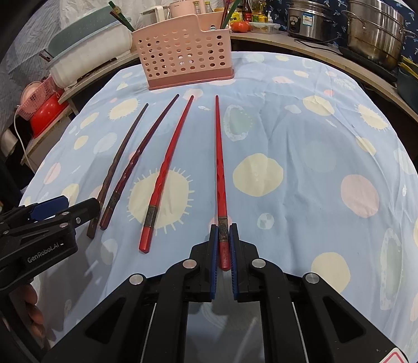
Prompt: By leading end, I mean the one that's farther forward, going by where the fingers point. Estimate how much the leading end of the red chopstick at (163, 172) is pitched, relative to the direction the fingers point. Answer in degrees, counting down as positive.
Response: -41

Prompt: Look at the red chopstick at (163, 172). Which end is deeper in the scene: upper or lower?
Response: Upper

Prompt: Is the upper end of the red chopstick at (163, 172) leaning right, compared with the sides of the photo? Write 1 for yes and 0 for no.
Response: 1

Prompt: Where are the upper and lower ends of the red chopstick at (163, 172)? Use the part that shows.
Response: (192, 95) and (143, 252)

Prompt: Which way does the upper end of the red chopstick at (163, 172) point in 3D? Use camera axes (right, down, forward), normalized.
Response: x=0.10, y=-0.81, z=0.58

